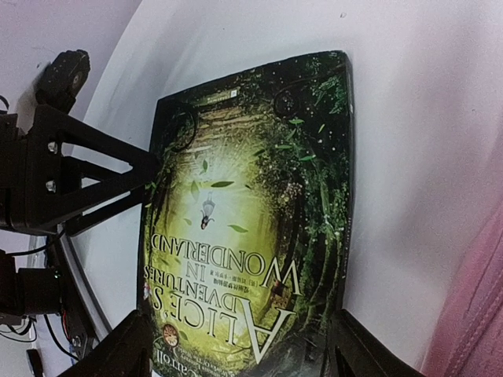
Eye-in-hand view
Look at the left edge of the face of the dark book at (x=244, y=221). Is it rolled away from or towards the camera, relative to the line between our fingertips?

away from the camera

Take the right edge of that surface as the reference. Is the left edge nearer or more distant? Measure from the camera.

more distant

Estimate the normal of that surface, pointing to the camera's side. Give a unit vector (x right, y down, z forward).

(-0.56, -0.14, -0.81)

